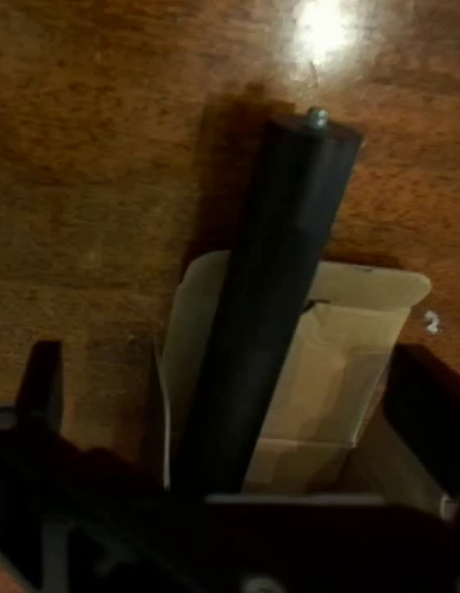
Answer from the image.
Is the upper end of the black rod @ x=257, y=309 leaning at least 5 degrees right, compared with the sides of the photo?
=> yes
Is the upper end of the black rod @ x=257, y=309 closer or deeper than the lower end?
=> closer
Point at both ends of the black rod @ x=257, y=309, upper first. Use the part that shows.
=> x=315, y=108 and x=200, y=505
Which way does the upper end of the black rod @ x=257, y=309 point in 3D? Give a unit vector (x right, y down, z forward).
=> (0.22, -0.87, -0.45)
